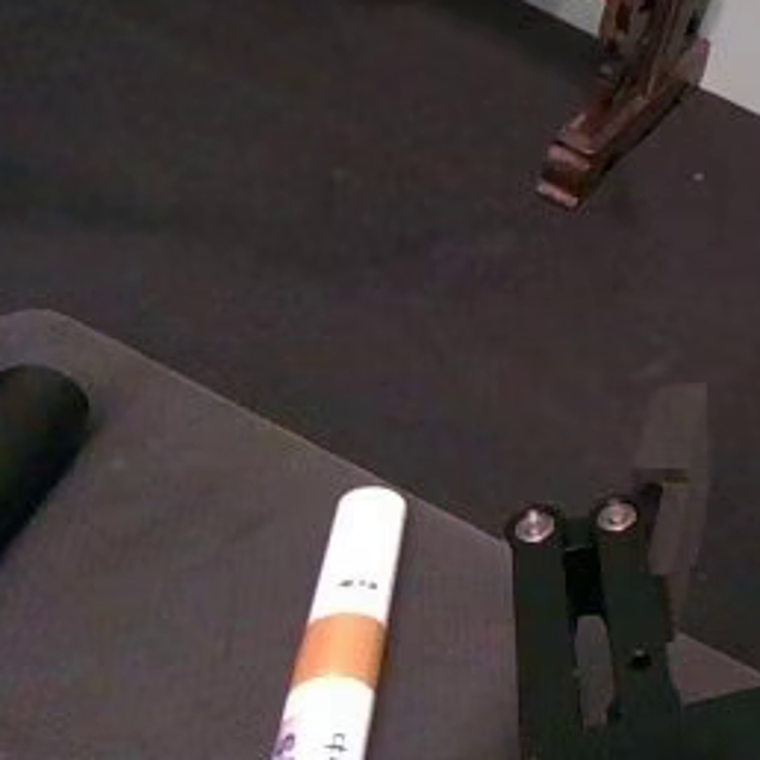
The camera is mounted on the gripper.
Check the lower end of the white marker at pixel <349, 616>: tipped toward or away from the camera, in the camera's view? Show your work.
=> Ends: lower <319, 759>; upper <376, 487>
Axis, upper to lower (right, down, forward): [-0.11, 0.64, -0.76]
Result: Toward
